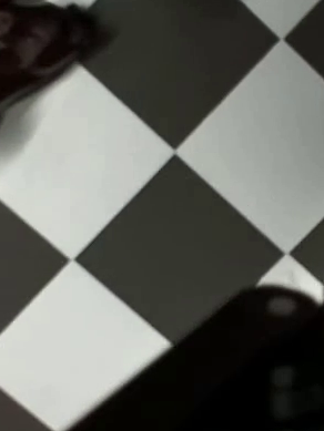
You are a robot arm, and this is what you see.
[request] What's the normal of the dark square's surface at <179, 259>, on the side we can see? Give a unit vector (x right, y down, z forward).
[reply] [-0.17, 0.26, -0.95]
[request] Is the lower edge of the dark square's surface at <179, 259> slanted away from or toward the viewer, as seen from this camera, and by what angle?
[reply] away by 18 degrees
